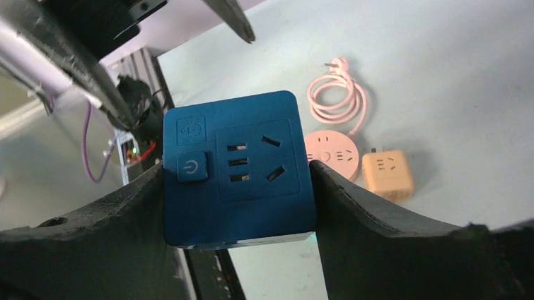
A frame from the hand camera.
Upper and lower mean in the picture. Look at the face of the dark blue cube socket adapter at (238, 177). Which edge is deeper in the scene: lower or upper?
the upper edge
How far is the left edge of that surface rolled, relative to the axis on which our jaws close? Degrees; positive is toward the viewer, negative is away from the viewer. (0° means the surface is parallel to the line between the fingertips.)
-7
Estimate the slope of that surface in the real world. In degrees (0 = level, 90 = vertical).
15°
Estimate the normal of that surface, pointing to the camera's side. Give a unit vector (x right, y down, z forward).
(-0.07, -0.30, -0.95)
